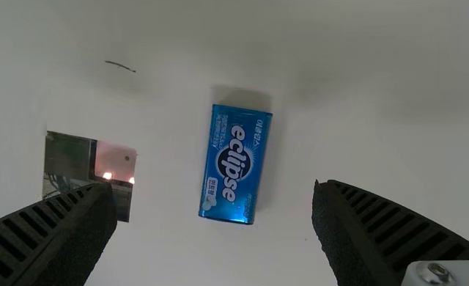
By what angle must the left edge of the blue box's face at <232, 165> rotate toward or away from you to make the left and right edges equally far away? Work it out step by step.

Normal (right, down, forward): [-0.04, 0.08, -1.00]
Result: turn it 3 deg toward me

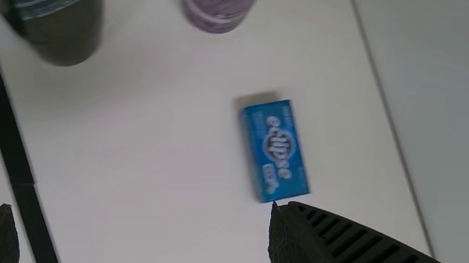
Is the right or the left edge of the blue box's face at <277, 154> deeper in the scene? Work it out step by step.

Normal (right, down, forward): [0.23, -0.18, -0.96]
Result: the right edge

